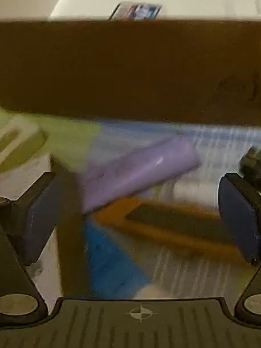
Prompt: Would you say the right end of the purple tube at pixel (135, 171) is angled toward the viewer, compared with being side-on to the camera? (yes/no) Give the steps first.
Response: Ends: right (194, 147); left (76, 194)
Axis, left to right (right, down, forward): (0.92, -0.36, -0.16)
Result: Yes

